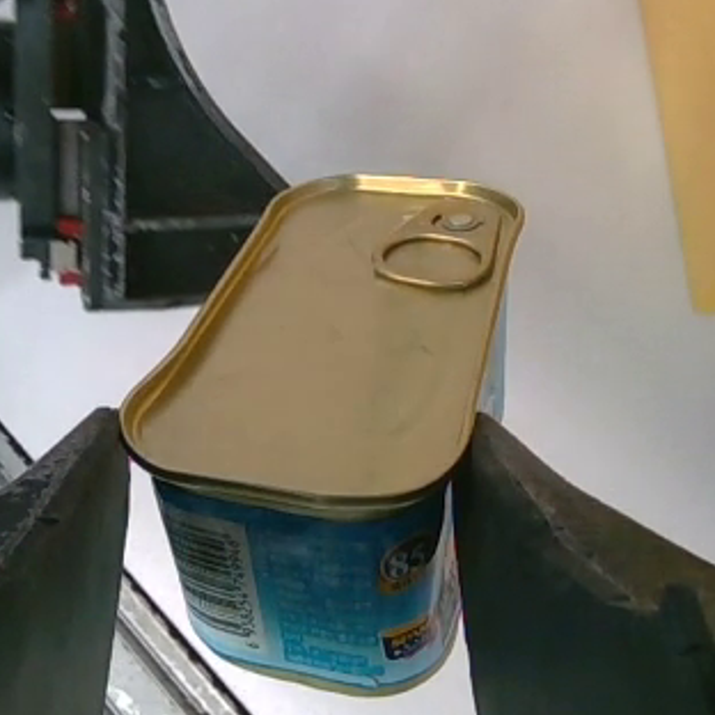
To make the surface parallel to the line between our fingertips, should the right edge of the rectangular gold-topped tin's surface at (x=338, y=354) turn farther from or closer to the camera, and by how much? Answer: turn it 5 deg farther from the camera
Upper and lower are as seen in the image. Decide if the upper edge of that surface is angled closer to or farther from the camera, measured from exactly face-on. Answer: farther
